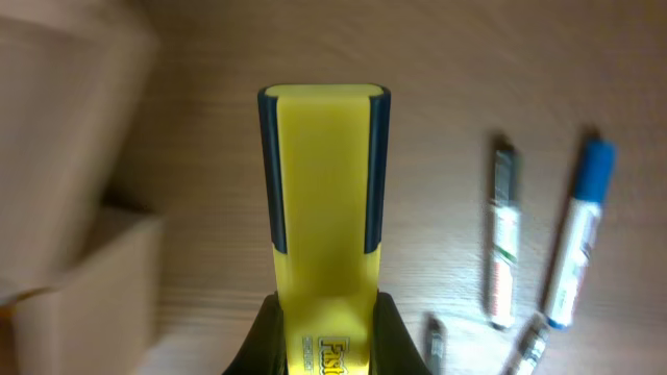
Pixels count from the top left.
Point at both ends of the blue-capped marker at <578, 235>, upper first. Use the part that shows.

<602, 140> and <555, 328>

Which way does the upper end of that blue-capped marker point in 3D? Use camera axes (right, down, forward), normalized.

[-0.01, -0.95, -0.32]

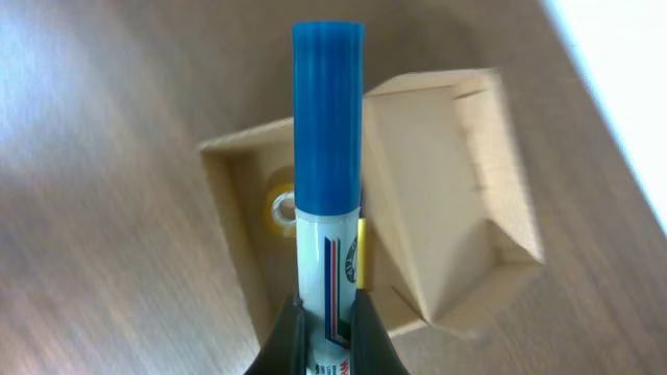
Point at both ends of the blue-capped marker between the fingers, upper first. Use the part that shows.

<327, 22> and <328, 373>

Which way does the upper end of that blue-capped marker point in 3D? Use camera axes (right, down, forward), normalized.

[0.00, -0.98, -0.22]

